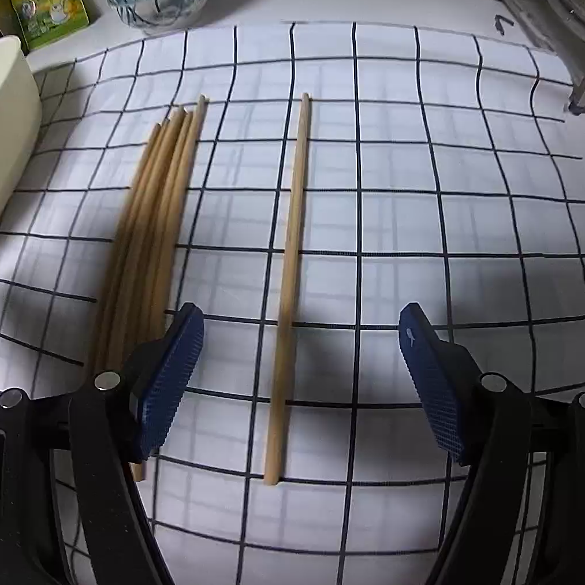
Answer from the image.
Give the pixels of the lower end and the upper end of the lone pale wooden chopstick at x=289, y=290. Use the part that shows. x=273, y=485 and x=306, y=93
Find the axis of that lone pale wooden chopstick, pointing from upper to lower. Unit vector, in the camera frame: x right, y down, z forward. [-0.08, 0.95, -0.29]
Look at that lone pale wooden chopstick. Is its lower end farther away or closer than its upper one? closer
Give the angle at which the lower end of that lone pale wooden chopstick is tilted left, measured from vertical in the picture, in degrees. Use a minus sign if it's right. 5
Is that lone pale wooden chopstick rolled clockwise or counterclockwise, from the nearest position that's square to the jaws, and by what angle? 5° clockwise
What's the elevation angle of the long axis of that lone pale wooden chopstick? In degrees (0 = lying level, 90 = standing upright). 1°
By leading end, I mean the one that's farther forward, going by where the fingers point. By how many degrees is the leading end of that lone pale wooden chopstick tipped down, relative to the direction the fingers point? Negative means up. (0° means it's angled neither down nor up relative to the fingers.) -48
